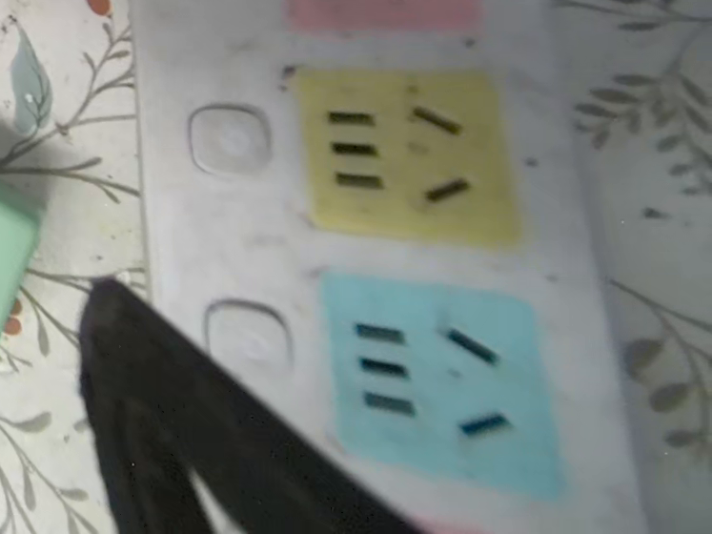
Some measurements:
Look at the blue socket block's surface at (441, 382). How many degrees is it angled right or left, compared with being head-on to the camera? 15° right.
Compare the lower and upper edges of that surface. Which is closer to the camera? Upper.
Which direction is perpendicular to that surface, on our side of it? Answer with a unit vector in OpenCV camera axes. (0.20, 0.14, -0.97)
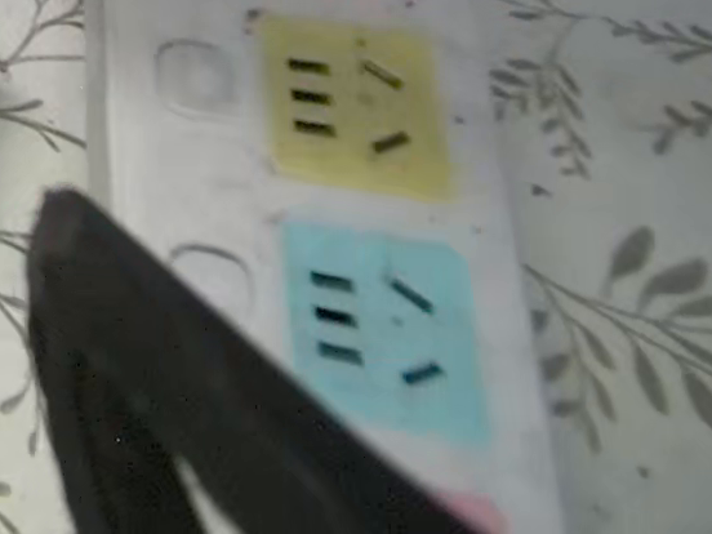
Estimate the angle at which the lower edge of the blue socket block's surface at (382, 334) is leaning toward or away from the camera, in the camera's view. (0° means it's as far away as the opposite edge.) 5° away.
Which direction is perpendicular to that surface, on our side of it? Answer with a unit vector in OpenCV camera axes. (0.37, 0.03, -0.93)
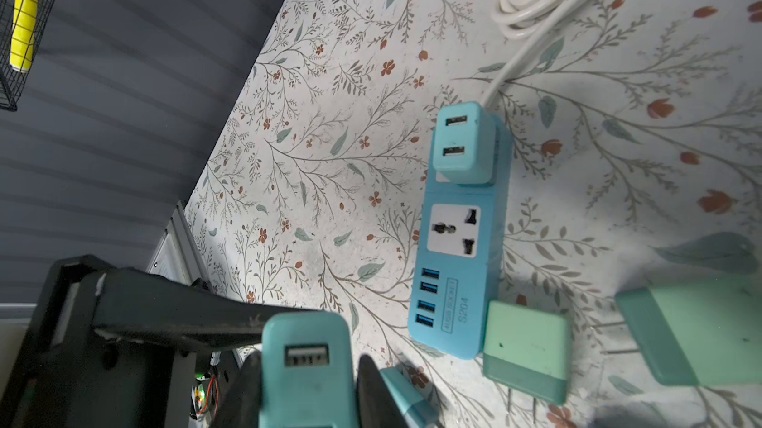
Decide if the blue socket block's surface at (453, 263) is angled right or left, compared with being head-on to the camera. Left.
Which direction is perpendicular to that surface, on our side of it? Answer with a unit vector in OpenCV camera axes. (-0.52, -0.19, -0.84)
